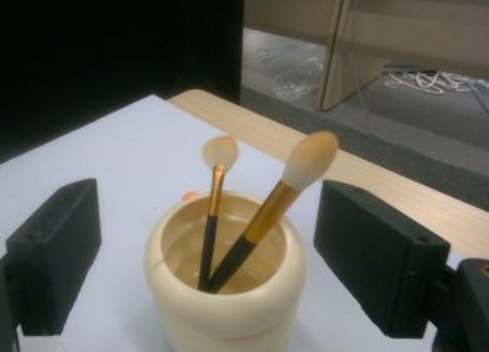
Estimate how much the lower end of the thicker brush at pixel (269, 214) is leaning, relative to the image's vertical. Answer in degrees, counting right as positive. -37
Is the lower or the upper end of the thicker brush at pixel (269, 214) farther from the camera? lower
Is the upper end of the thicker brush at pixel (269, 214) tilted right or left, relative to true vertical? right
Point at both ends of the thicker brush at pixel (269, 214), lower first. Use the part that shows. (209, 292) and (331, 133)
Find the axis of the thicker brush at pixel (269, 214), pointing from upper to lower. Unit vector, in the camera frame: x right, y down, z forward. [-0.52, 0.78, 0.35]
